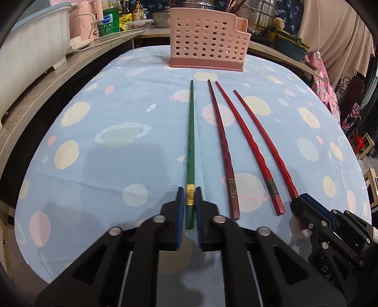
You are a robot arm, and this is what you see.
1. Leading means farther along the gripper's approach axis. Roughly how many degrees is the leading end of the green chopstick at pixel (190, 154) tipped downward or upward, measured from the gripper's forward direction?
Up by 40 degrees.
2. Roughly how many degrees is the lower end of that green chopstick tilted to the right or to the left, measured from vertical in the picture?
Left by 1 degree.
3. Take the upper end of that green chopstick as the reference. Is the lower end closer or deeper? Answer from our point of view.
Closer.
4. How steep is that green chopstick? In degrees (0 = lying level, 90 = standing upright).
0 degrees.
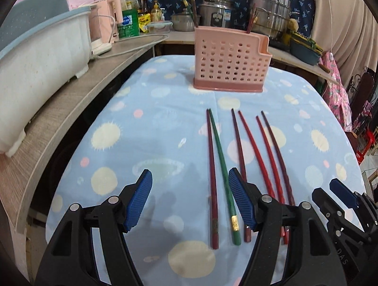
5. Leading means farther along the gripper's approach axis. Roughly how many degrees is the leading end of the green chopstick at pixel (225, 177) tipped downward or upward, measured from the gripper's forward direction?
Up by 33 degrees.
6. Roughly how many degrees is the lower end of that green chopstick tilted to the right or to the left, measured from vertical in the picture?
Right by 12 degrees.
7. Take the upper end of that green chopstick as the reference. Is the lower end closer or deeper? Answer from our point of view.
Closer.
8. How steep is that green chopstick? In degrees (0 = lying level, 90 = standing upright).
0 degrees.
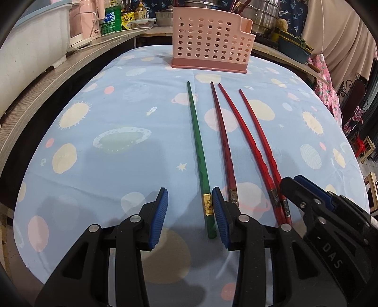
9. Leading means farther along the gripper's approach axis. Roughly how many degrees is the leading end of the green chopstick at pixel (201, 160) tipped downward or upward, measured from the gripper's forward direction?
Up by 41 degrees.
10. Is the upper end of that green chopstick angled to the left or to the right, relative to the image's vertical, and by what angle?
Left by 9 degrees.
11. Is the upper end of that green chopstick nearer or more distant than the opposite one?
More distant.
